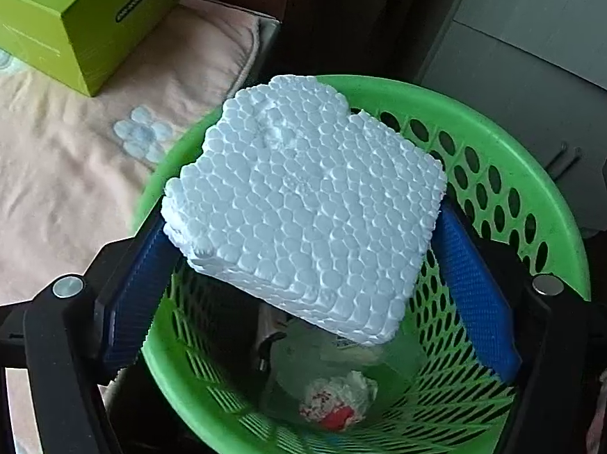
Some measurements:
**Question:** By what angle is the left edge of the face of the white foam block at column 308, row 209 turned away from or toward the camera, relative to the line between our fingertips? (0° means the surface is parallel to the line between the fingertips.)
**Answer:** Toward the camera by 8 deg

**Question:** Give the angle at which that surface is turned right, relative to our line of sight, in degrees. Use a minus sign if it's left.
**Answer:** 10

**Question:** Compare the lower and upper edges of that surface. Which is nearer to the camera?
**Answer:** The lower edge

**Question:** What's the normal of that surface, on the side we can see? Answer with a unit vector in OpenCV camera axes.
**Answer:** [0.15, -0.25, -0.96]

